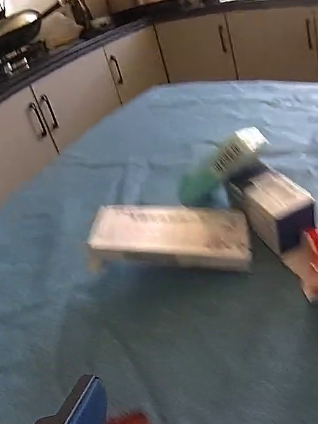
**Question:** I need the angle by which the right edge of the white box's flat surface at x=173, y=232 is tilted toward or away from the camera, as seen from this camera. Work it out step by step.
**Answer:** Normal (right, down, forward): x=0.02, y=-0.78, z=-0.62
Result: Away by 4°

